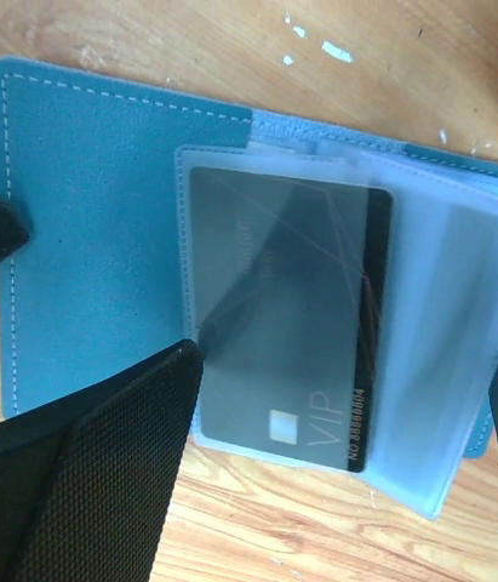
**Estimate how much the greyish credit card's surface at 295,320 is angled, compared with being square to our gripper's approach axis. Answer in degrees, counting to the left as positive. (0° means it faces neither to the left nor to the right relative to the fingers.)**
9

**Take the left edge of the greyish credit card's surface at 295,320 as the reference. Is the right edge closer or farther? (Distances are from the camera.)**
Closer

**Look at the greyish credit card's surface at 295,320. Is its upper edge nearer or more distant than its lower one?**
Nearer

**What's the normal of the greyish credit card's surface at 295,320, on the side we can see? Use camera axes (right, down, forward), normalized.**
(-0.34, 0.34, -0.87)

